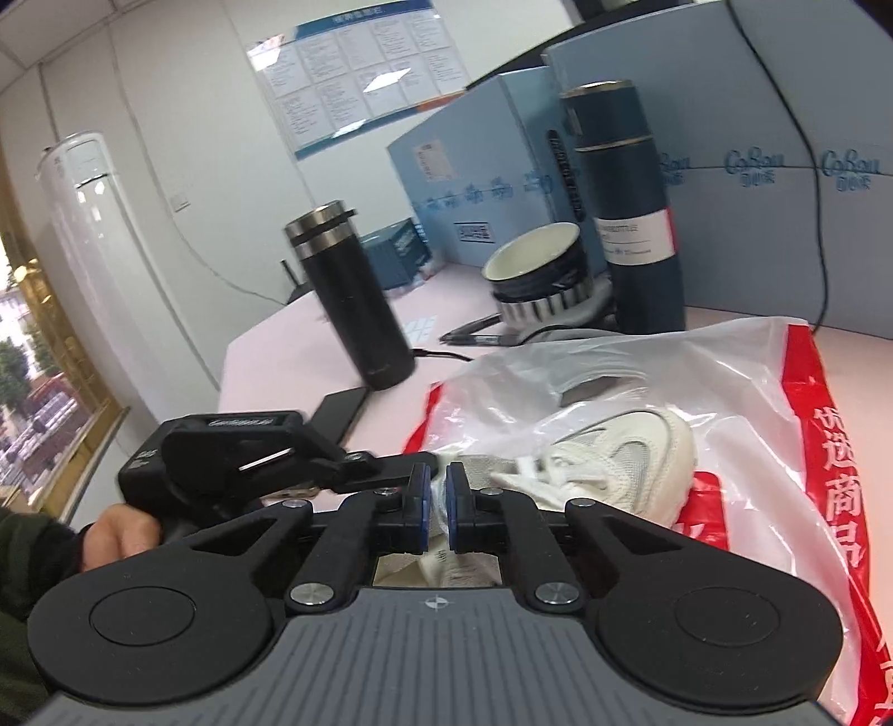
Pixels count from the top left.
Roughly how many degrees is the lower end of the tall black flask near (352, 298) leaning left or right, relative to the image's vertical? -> 26 degrees right
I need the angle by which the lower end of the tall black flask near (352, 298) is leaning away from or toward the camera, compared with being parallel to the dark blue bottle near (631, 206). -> 4 degrees toward the camera
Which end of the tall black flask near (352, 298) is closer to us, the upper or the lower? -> the upper end
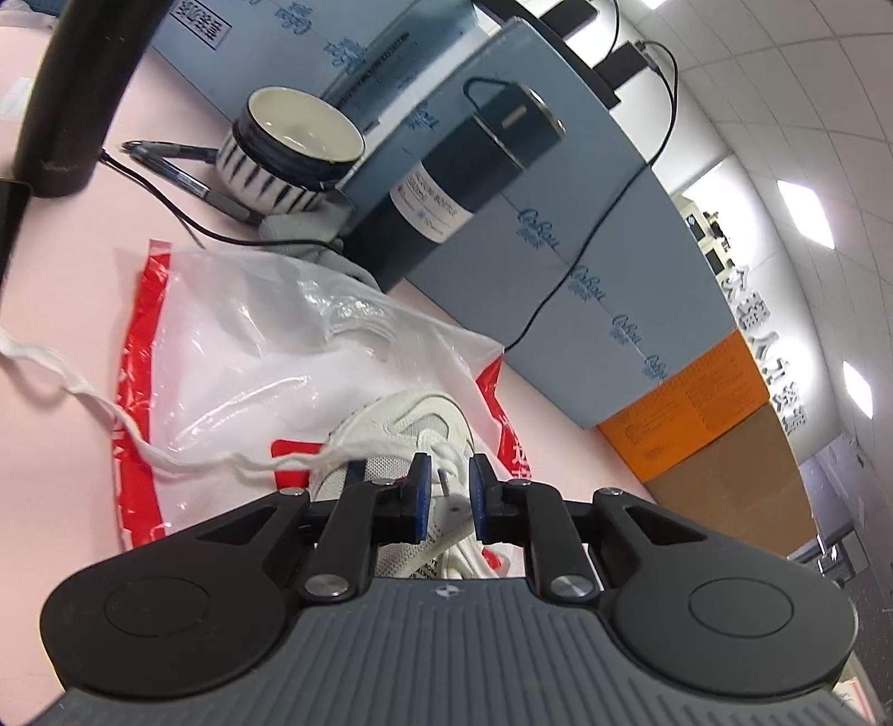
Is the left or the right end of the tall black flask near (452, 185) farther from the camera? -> the left end
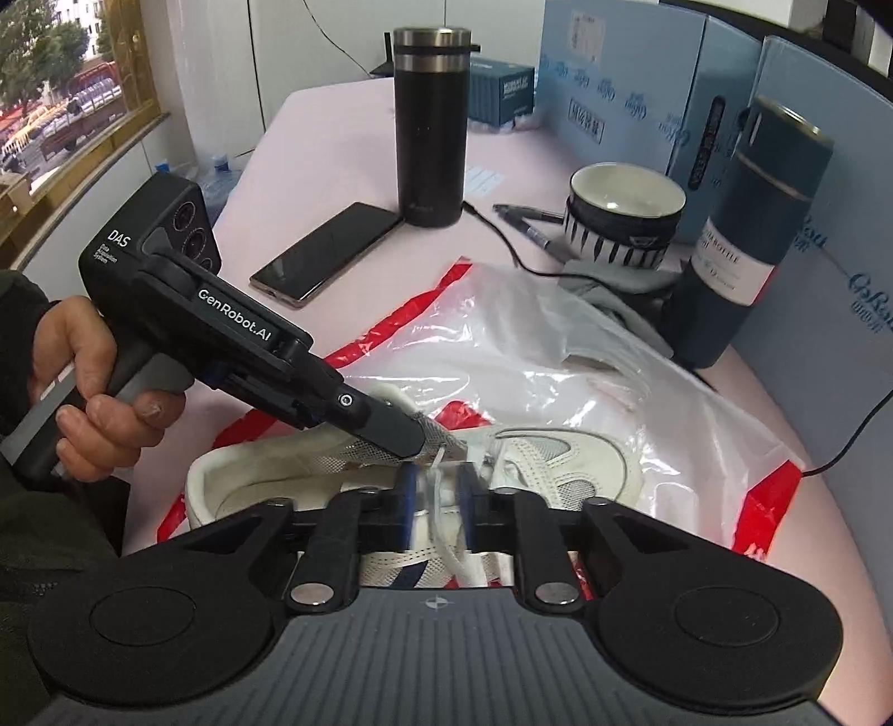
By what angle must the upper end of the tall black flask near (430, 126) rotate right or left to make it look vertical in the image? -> turn it 1 degree left
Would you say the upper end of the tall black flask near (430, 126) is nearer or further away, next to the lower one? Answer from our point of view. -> nearer
